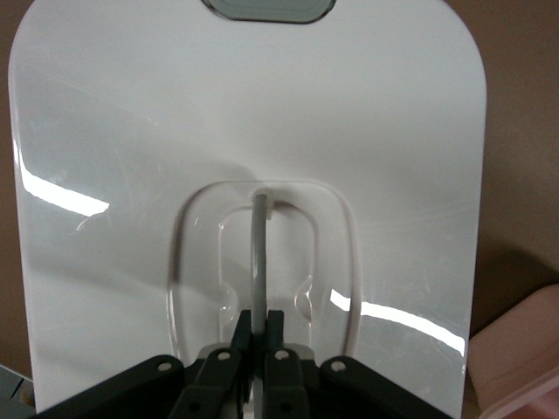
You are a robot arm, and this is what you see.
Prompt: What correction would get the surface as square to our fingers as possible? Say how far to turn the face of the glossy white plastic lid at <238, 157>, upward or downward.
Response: Turn it up by 4 deg.

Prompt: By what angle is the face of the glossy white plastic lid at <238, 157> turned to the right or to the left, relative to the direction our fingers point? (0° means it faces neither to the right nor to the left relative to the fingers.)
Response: Right by 4 deg.

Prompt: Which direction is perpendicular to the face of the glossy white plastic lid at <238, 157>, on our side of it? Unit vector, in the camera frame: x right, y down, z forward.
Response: x=0.06, y=0.15, z=-0.99

